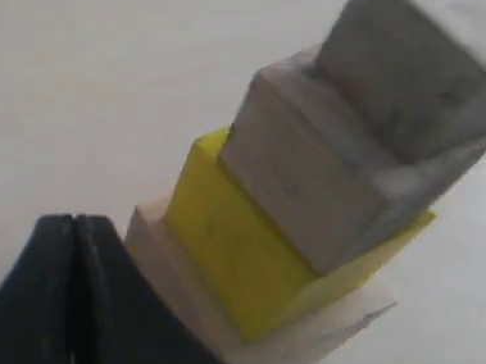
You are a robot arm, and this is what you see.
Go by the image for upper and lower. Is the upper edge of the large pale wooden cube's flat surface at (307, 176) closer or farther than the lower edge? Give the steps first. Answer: Normal (right, down, forward): [-0.74, 0.40, -0.55]
Result: Closer
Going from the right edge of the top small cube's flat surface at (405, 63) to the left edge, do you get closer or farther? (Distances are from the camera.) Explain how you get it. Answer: Normal (right, down, forward): [-0.77, 0.29, -0.56]
Result: Farther
